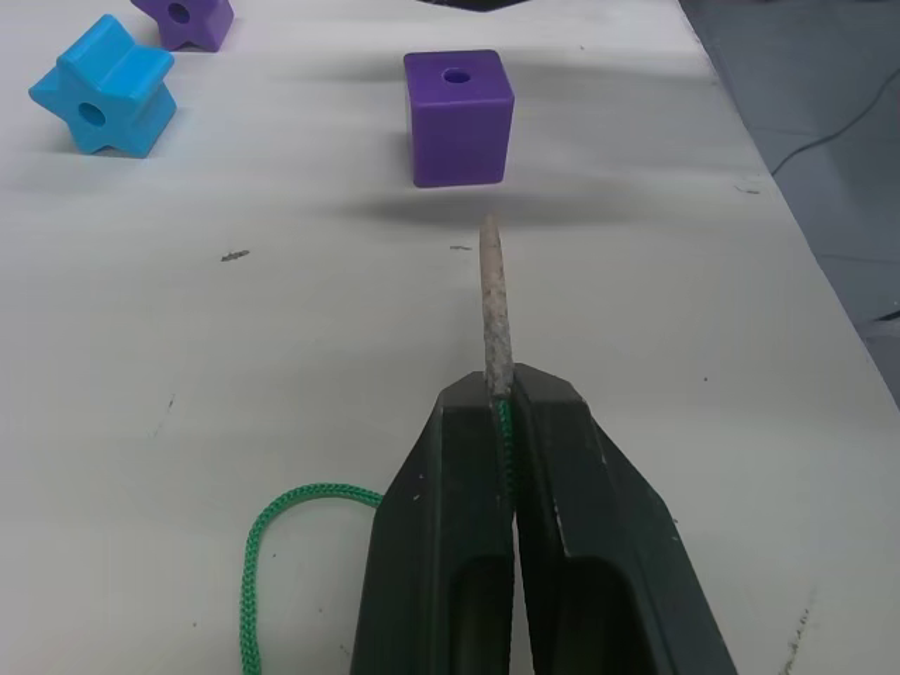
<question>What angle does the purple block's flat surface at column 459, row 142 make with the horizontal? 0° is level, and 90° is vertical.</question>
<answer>89°</answer>
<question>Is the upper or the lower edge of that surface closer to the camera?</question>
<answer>upper</answer>
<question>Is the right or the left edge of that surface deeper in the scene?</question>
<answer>right</answer>
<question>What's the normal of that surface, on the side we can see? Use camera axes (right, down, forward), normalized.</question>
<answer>x=0.11, y=0.81, z=-0.58</answer>
